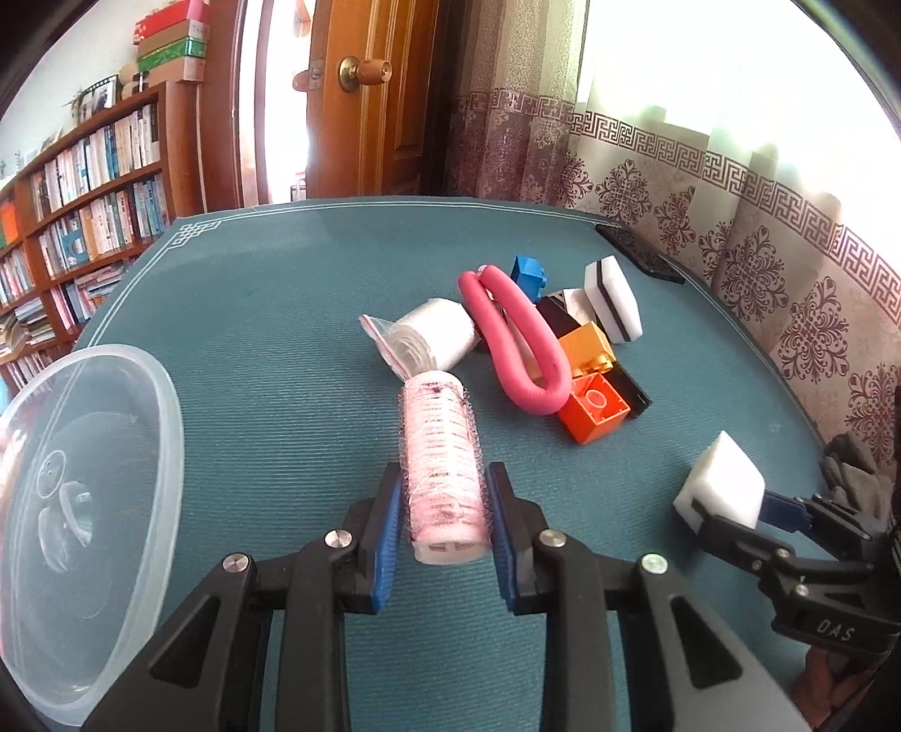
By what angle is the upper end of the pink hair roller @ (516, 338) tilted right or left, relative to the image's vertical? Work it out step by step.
Ends: upper (473, 266); lower (555, 412)
Result: Left by 29°.
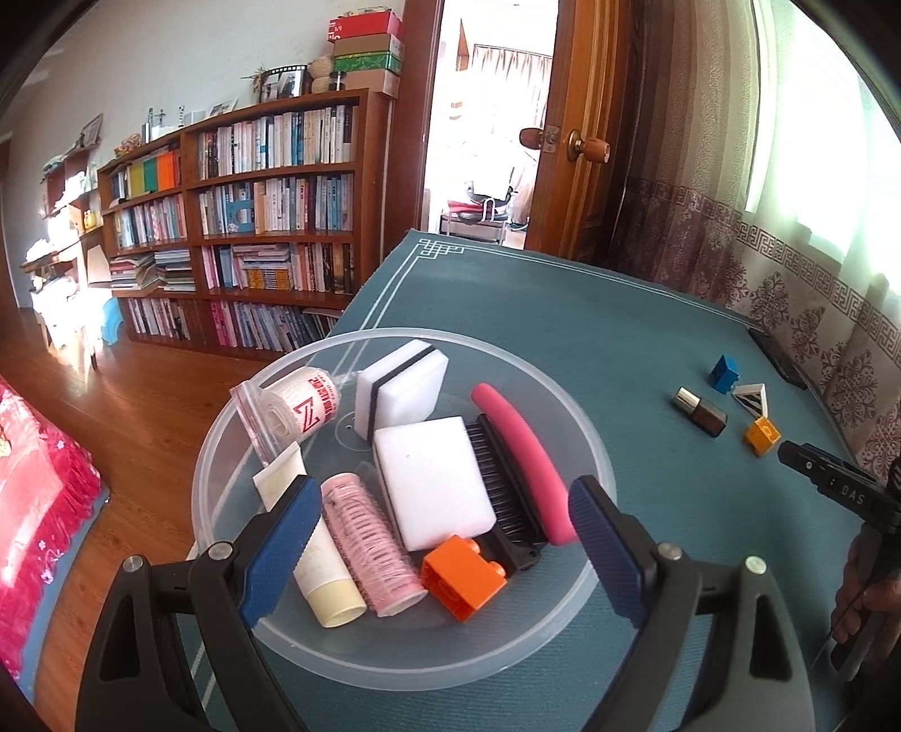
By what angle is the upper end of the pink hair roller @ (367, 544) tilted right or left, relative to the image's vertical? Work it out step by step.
Ends: upper (335, 475); lower (402, 611)
Result: Left by 27°.
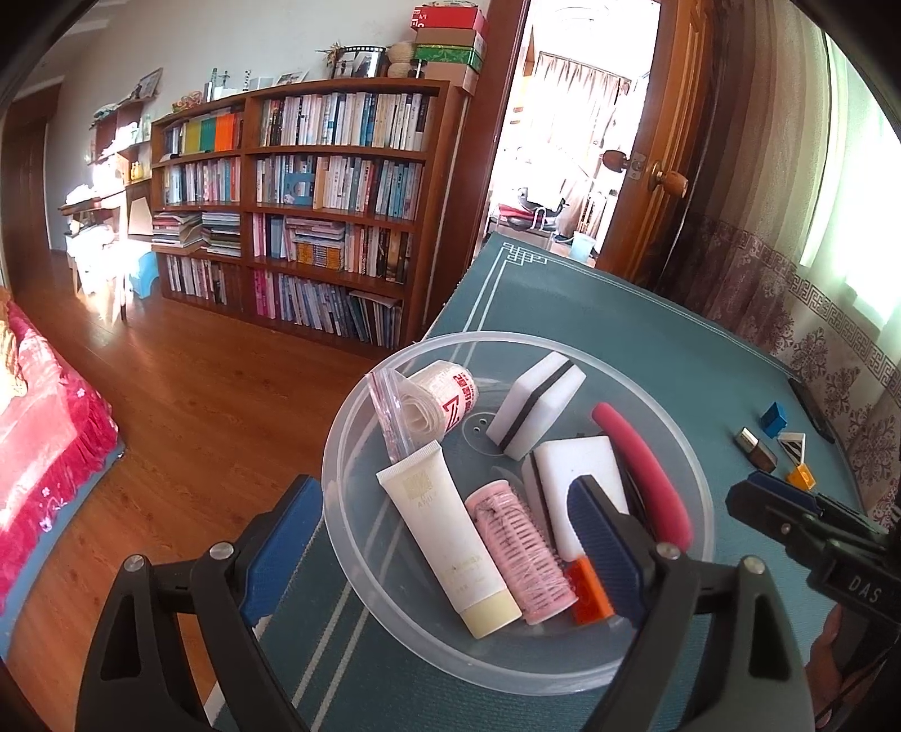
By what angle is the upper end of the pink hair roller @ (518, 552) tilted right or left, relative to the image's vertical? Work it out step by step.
Ends: upper (482, 486); lower (554, 616)
Result: Left by 29°.
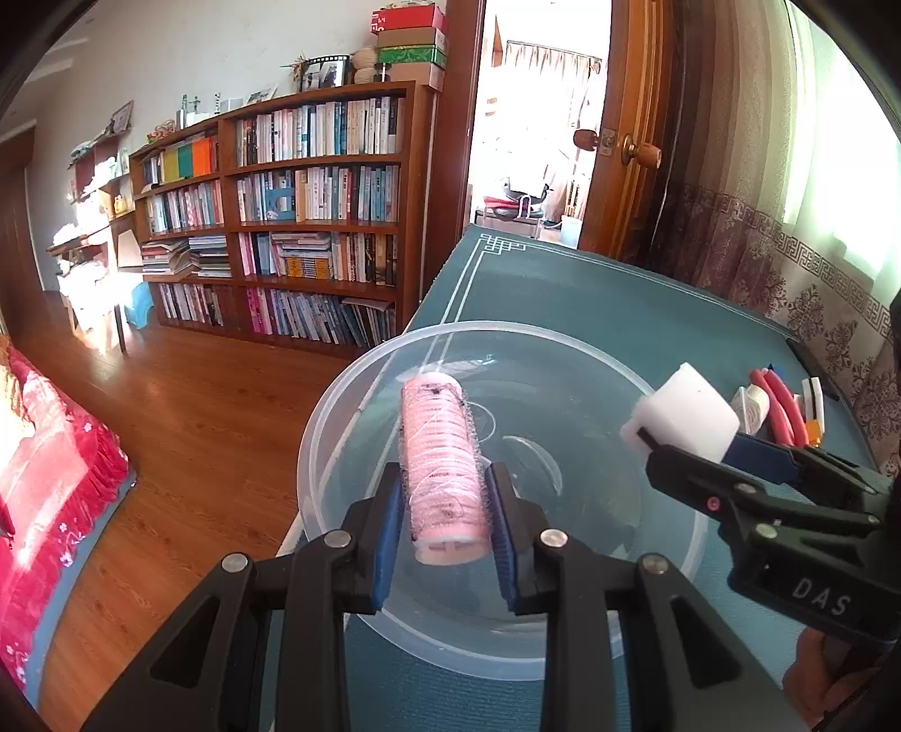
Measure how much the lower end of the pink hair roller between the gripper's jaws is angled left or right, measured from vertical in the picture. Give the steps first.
Ends: lower (456, 565); upper (428, 370)
Result: Right by 8°.
